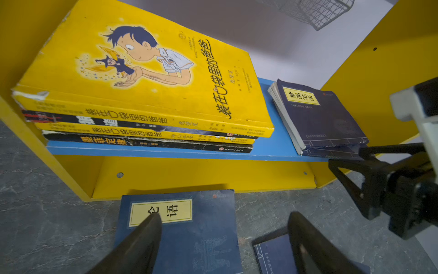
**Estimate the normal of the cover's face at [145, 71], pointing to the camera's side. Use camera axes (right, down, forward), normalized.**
x=0.34, y=-0.48, z=-0.81

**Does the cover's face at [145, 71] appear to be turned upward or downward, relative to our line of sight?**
Upward

